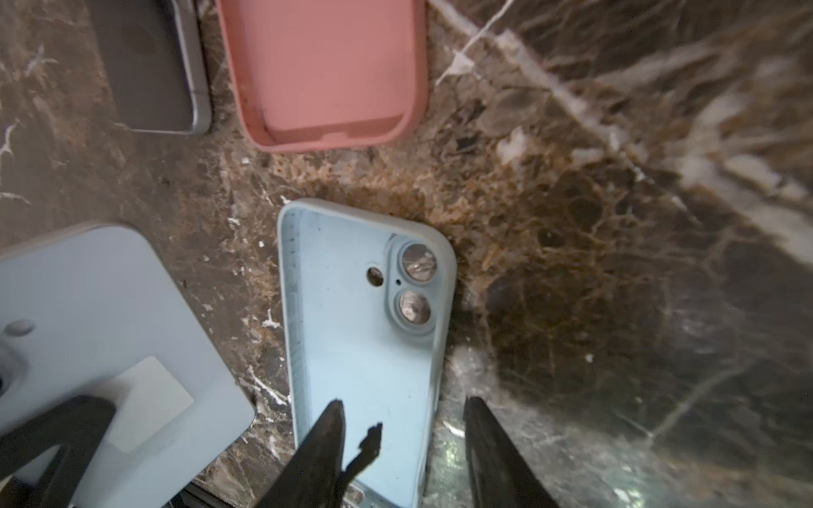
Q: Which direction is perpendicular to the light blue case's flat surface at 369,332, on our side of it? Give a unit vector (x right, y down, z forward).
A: [-0.41, 0.32, -0.86]
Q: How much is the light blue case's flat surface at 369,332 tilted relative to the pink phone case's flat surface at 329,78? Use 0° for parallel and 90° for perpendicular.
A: 2 degrees.
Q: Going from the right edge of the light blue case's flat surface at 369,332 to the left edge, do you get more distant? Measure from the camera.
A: Yes.
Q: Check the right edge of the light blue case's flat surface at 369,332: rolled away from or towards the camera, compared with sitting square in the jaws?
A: Towards the camera.
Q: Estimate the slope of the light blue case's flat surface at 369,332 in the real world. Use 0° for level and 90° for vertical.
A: 2 degrees.
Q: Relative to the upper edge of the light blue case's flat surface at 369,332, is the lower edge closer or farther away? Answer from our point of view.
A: Farther away.
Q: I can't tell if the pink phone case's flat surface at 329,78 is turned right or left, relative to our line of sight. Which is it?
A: Left.
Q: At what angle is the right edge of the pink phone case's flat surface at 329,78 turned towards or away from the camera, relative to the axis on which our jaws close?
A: Towards the camera by 26 degrees.
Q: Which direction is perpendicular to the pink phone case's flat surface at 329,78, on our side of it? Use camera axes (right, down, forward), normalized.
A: [-0.43, 0.32, -0.84]
